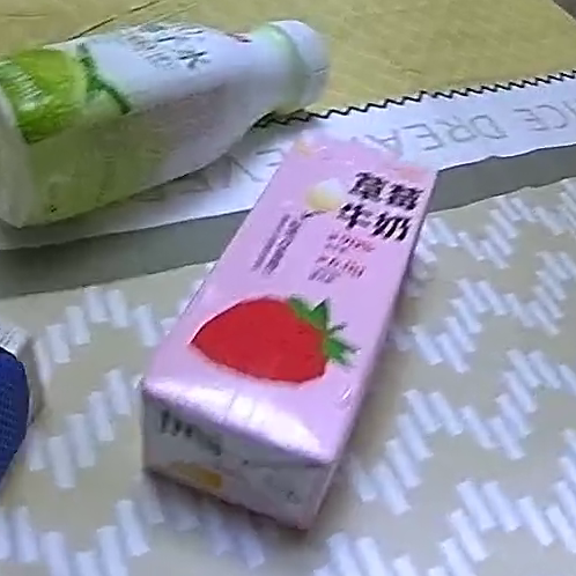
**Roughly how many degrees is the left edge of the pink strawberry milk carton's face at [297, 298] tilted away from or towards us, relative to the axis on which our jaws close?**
Towards by 9°.

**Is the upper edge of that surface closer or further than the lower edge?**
Further.

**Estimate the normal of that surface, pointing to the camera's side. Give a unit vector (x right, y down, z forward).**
x=0.15, y=-0.66, z=-0.73

